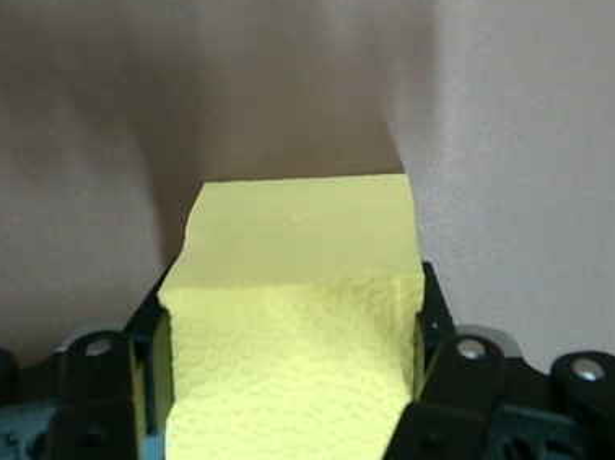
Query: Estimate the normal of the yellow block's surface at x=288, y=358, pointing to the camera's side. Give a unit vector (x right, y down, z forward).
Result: x=-0.01, y=0.29, z=-0.96
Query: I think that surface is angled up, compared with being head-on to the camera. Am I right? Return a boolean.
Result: False
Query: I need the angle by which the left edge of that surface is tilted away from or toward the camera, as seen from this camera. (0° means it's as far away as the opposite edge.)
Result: 2° away from the camera
